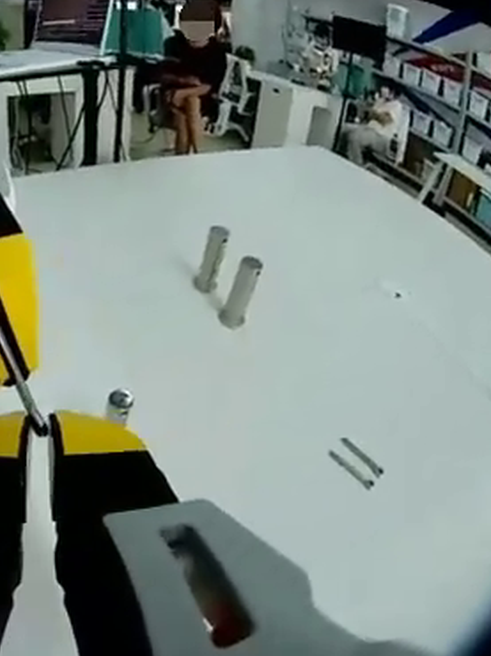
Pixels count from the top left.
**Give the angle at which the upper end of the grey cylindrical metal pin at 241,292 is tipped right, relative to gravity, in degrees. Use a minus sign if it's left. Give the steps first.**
Ends: upper 254,257; lower 227,327
Axis, lower to upper (right, down, forward): [0.34, -0.72, -0.60]
Up: [0.33, -0.71, -0.62]
Result: 0

